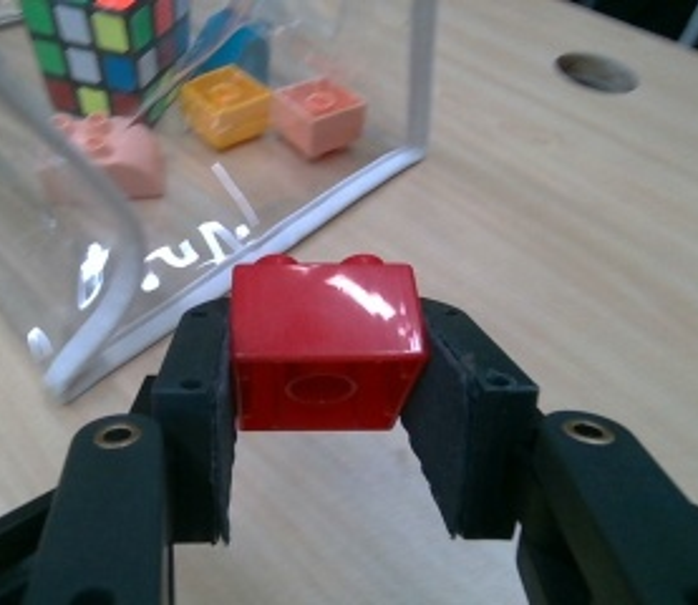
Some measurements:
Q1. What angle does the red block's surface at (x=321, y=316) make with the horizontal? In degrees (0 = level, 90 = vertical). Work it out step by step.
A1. Normal (right, down, forward): (0.10, -0.52, -0.85)
Up: (0.17, -0.62, -0.76)
Result: 9°

